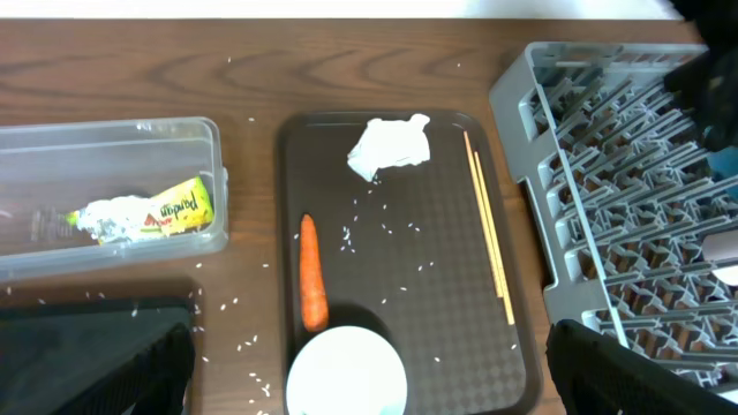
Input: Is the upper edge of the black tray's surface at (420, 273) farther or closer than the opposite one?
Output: Farther.
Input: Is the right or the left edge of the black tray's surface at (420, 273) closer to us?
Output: Left.
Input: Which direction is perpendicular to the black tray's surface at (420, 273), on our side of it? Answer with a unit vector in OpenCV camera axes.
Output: [0.15, -0.33, -0.93]
